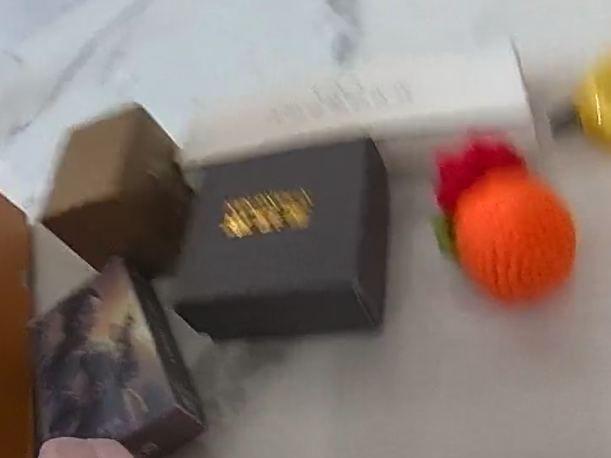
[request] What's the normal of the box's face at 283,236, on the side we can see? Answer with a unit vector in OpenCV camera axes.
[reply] [-0.34, -0.63, -0.70]
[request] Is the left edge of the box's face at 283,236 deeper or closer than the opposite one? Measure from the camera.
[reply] Deeper.
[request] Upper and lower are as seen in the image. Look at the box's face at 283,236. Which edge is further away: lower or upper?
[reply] Upper.
